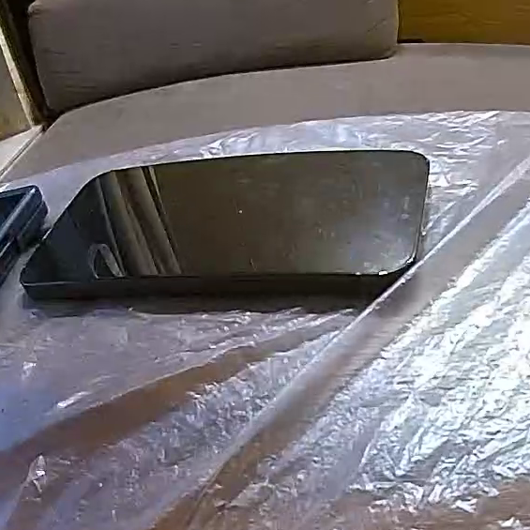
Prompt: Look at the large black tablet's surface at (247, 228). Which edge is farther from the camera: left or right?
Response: Left

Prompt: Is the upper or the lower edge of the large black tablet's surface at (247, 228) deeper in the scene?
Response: Upper

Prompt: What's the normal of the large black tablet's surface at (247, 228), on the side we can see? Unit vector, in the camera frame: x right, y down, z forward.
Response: x=-0.23, y=-0.74, z=-0.63

